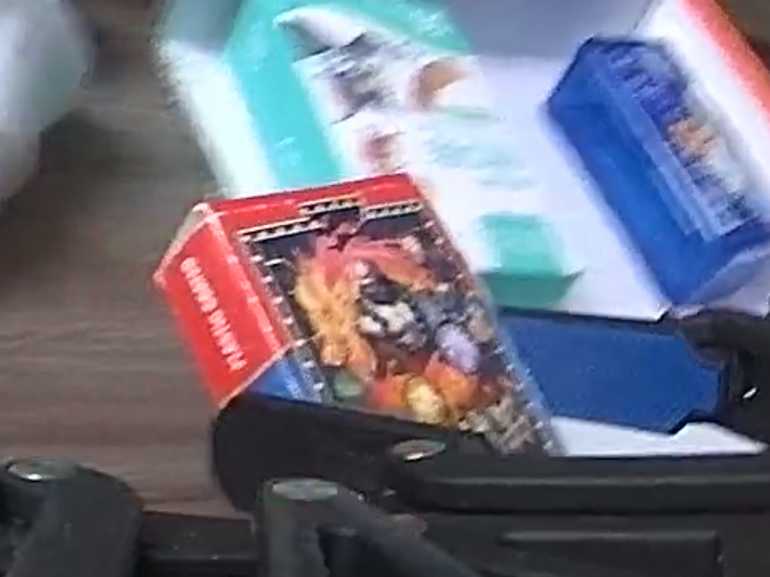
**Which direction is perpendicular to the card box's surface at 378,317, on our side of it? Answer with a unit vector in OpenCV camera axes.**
(0.58, -0.53, -0.61)

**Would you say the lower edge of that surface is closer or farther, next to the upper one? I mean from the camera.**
Closer.

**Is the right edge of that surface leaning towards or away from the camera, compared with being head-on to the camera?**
Away.

